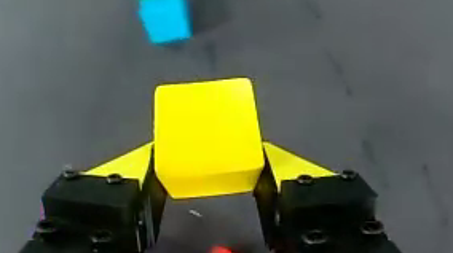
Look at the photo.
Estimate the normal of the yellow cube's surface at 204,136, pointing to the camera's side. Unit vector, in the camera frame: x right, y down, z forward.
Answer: x=0.04, y=-0.36, z=-0.93
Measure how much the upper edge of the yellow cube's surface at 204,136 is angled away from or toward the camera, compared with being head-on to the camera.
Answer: 20 deg away.
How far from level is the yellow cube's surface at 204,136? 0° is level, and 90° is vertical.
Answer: 8 deg.
